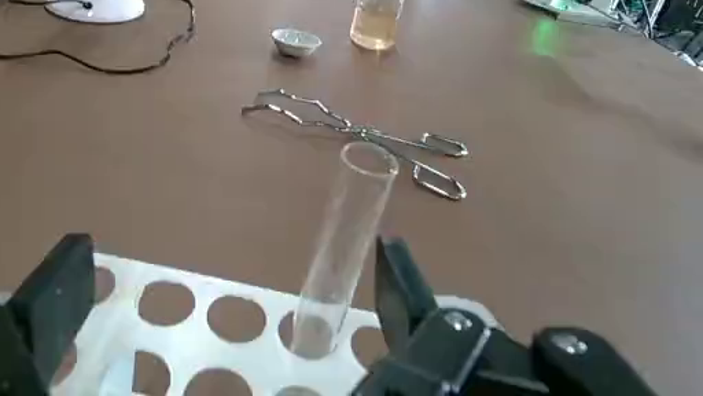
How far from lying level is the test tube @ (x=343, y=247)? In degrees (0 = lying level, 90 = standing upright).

89°.

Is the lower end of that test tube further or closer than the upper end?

Further.

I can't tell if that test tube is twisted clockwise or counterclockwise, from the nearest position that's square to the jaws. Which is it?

CW.

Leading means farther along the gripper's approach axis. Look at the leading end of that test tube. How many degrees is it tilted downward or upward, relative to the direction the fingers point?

Down by 73°.

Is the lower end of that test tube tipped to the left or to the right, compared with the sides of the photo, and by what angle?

Left by 17°.

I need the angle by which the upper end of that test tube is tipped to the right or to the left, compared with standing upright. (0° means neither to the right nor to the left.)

Right by 1°.

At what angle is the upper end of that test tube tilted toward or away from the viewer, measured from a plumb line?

0°.

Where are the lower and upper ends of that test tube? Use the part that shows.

(x=308, y=359) and (x=375, y=145)

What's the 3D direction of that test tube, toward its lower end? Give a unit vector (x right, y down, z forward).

[-0.25, 0.78, 0.57]

